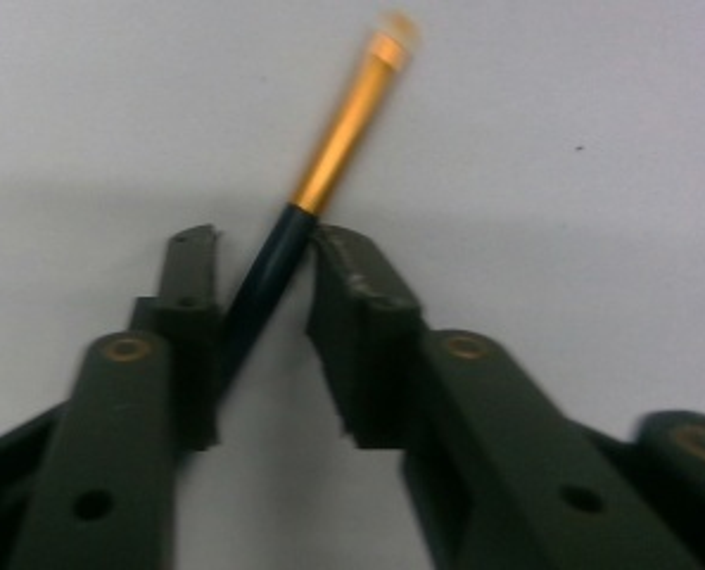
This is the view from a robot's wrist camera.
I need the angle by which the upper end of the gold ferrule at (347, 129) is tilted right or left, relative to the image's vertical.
right by 28°
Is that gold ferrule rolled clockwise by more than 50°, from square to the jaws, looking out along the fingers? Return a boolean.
false
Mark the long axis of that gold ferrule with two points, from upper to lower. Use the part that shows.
(395, 38) and (304, 209)
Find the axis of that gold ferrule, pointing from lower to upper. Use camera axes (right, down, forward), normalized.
x=0.47, y=-0.88, z=0.01
